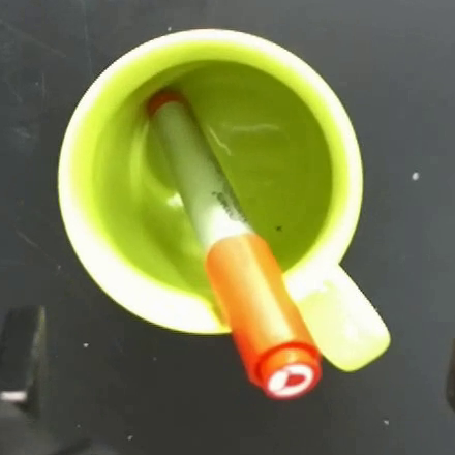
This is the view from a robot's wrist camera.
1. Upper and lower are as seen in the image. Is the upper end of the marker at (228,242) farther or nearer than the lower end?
Farther.
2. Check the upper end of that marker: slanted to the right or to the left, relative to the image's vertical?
Left.
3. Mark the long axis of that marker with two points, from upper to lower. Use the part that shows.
(162,91) and (296,397)
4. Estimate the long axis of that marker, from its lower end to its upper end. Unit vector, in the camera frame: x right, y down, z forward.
[-0.27, -0.61, 0.74]
